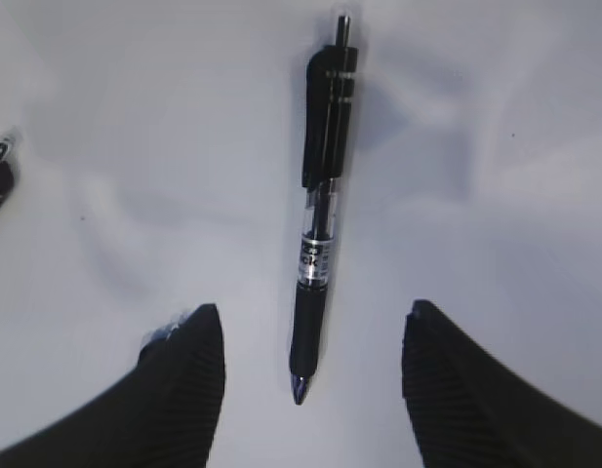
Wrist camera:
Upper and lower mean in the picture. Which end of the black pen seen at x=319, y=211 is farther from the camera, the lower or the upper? the lower end
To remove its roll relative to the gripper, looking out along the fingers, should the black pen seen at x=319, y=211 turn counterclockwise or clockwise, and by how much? turn it 5 degrees counterclockwise
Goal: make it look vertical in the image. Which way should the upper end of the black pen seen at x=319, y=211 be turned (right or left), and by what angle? turn it 5 degrees left
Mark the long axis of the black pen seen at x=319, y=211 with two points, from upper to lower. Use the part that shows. x=337, y=15 and x=301, y=404
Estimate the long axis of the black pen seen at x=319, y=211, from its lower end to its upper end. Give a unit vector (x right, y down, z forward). (0.08, -0.93, -0.35)
